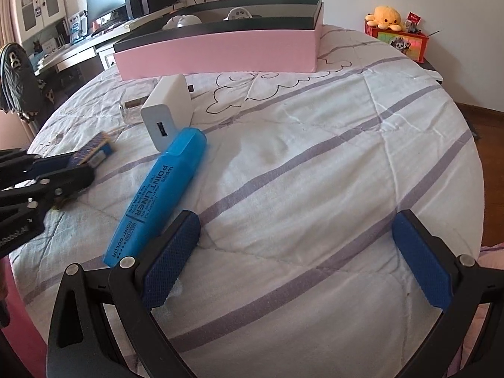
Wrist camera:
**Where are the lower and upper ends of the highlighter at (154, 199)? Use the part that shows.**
(115, 270) and (201, 131)

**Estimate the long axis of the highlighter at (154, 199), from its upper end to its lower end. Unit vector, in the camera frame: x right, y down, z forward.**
(-0.34, 0.79, -0.52)

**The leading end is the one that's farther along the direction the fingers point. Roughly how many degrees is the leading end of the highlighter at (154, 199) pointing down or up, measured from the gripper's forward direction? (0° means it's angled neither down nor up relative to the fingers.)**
29° up

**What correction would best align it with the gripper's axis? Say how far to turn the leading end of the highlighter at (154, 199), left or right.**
turn it 15° left

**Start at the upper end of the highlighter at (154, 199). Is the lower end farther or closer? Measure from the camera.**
closer

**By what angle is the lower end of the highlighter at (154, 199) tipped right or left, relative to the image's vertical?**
32° left

